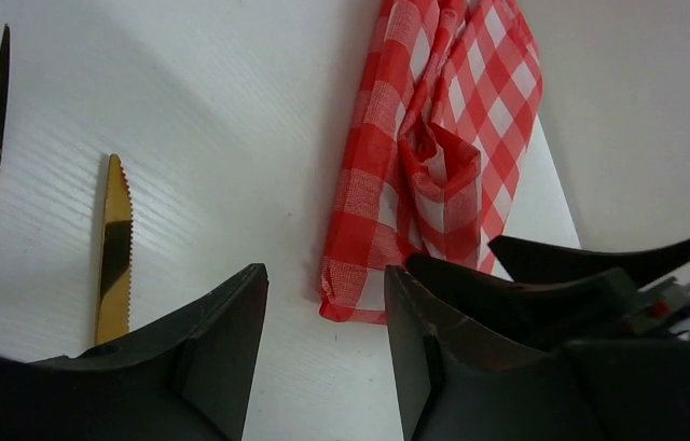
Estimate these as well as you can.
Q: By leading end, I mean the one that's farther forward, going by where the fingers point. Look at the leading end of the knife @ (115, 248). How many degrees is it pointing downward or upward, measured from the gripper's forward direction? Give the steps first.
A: Ends: upper (119, 155); lower (113, 343)
Axis, lower to upper (right, down, forward): x=0.04, y=-1.00, z=0.01
Fingers: x=0.00, y=-0.77, z=0.64
Result: upward by 39°
